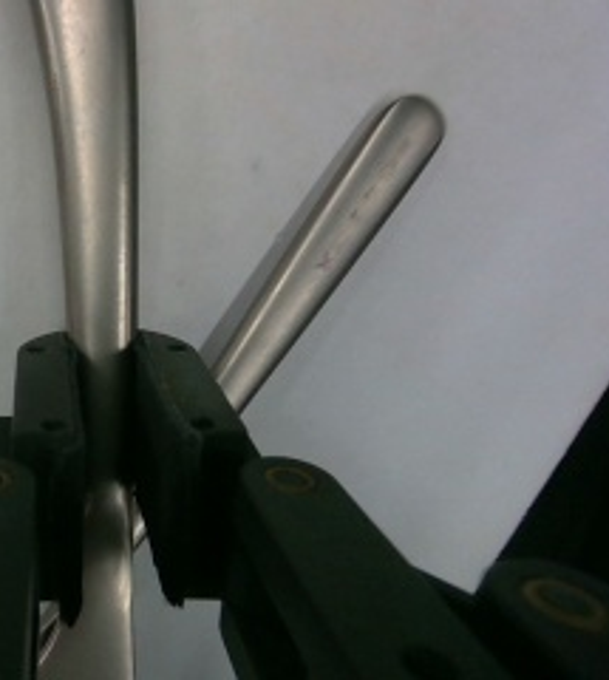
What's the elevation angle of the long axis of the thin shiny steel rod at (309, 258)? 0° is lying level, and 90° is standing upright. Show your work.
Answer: Ends: upper (425, 100); lower (211, 391)
Axis, lower to upper (right, down, forward): (0.56, -0.81, 0.18)
Up: (0.46, 0.09, -0.88)
Result: 1°
